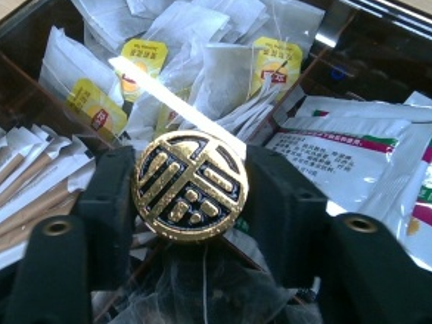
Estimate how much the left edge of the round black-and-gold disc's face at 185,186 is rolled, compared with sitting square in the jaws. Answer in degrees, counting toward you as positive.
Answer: -4
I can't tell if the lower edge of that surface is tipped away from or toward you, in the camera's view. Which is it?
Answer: toward me
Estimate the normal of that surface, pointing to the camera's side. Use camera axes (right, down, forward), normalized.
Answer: x=0.09, y=-0.29, z=-0.95
